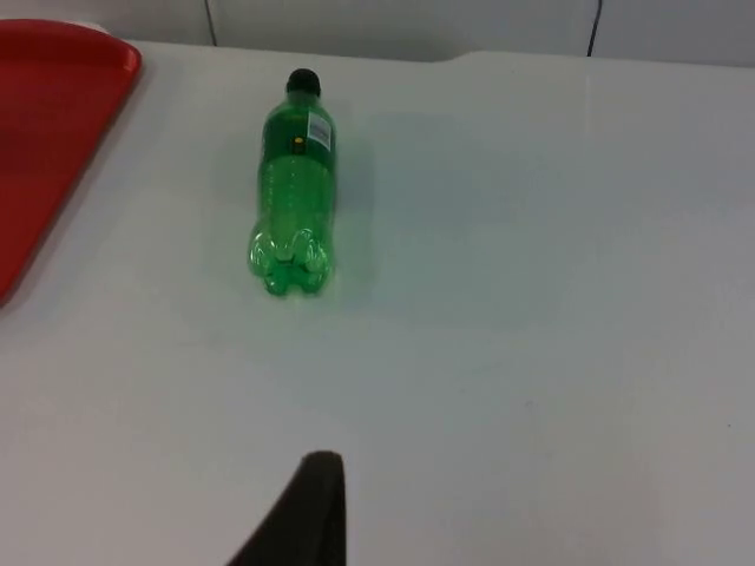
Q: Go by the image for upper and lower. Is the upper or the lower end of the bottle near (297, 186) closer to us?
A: lower
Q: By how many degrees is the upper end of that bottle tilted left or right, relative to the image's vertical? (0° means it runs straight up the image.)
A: right by 3°
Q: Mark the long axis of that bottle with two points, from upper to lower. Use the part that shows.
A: (303, 69) and (290, 296)
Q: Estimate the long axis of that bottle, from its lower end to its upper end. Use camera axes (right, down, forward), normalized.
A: [-0.02, -0.81, 0.58]
